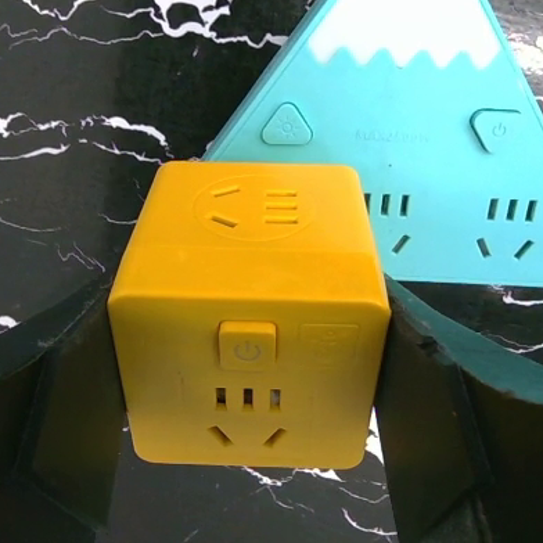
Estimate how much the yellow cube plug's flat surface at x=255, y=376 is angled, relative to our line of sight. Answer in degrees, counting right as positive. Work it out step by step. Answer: Normal (right, down, forward): x=-0.03, y=0.57, z=-0.82
Result: -4
